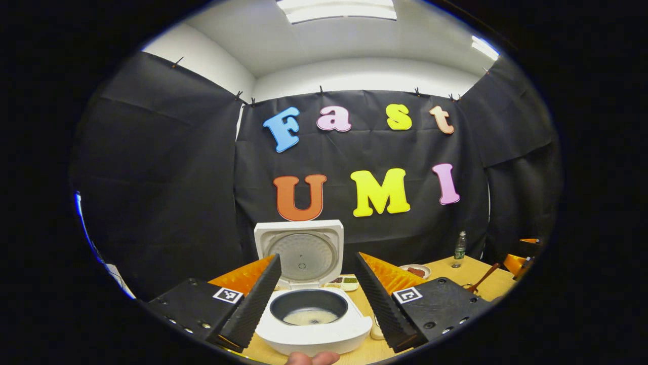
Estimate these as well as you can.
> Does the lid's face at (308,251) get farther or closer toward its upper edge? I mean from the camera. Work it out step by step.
Normal (right, down, forward): x=0.14, y=0.15, z=-0.98
Result: closer
